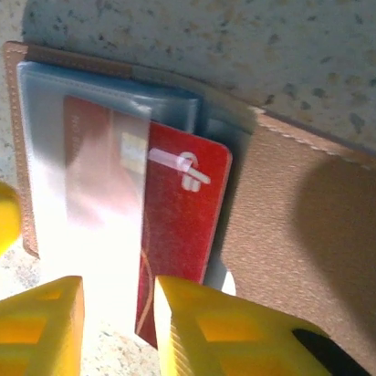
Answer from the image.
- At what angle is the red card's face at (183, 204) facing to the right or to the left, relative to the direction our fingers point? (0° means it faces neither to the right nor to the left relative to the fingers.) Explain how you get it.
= Normal (right, down, forward): [-0.38, 0.43, -0.82]
Fingers: [-0.17, -0.51, 0.84]
Result: to the left by 33°
